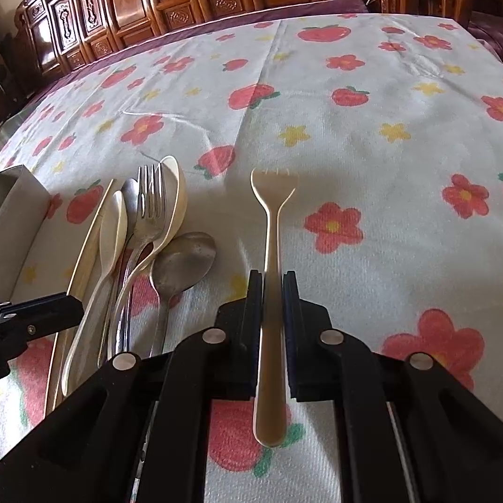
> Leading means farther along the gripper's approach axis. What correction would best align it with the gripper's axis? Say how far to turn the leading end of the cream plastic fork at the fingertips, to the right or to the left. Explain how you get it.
Ends: upper [272, 169]; lower [272, 446]
Axis, lower to upper (right, down, forward): x=0.05, y=-0.77, z=0.64
Fingers: x=0.06, y=-0.39, z=0.92
Result: 0°
